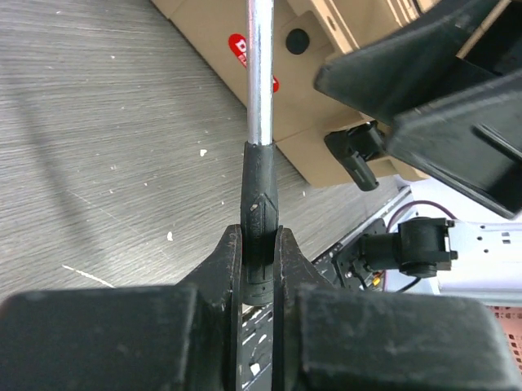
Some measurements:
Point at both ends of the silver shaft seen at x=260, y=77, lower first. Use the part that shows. x=259, y=144 and x=260, y=0
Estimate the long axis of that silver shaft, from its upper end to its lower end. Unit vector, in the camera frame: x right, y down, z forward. x=-0.01, y=0.92, z=0.39
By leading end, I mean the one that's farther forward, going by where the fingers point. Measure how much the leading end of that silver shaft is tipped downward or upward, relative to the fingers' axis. 62° upward.
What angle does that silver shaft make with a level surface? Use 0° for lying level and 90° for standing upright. 27°.
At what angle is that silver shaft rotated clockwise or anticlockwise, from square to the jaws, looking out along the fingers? 0°.
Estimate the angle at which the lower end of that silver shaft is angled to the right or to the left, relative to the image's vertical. 1° to the left.
